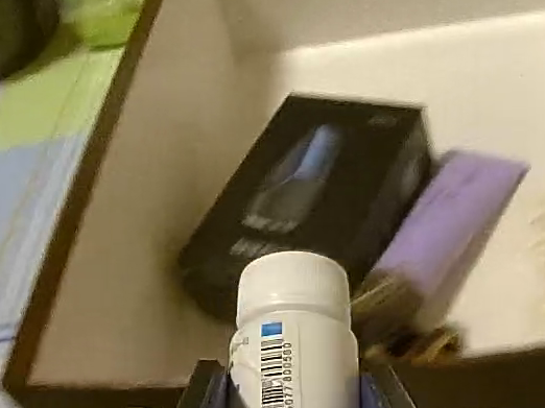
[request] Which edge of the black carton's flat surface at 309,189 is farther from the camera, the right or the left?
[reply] the left edge
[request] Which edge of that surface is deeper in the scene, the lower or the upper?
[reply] the upper edge
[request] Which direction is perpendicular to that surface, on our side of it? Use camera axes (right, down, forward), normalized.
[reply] (-0.25, -0.69, -0.68)
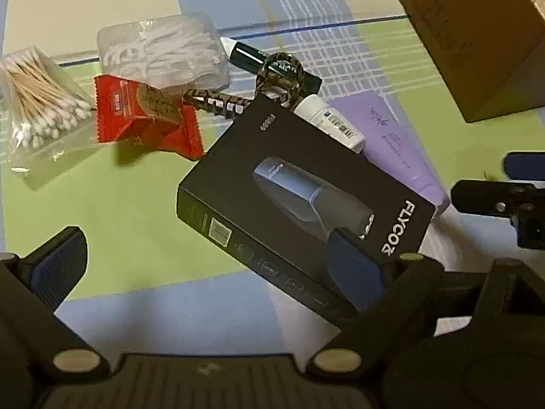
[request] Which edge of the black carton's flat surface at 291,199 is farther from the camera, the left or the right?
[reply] the right edge
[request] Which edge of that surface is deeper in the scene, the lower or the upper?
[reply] the upper edge
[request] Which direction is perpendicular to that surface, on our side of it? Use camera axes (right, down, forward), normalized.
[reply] (0.19, -0.38, -0.90)
